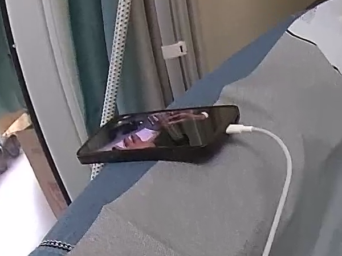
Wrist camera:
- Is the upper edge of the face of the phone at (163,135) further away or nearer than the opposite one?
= further away
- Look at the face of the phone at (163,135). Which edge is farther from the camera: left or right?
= left
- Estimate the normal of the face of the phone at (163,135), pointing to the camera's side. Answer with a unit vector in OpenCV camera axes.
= (-0.30, -0.86, -0.41)
